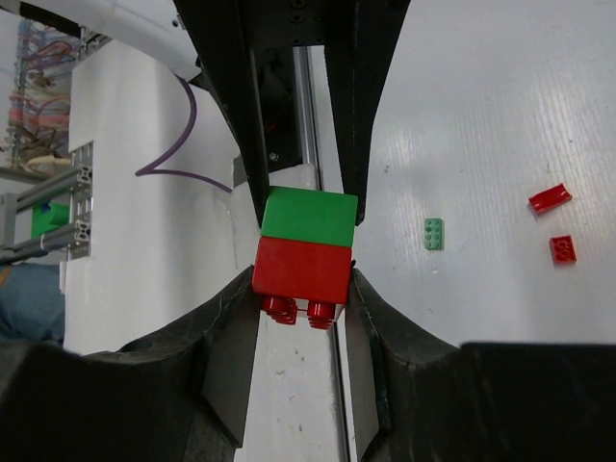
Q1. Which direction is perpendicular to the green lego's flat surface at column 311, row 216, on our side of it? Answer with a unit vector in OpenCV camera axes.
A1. (-0.05, -0.29, -0.96)

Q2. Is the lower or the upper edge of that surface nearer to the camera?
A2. the lower edge

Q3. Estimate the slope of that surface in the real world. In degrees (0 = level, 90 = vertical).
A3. 29 deg

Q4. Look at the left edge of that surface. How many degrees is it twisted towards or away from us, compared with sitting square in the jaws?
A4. 1 deg away from us

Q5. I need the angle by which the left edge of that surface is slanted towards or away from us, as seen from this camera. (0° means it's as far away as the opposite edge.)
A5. 2 deg away from us

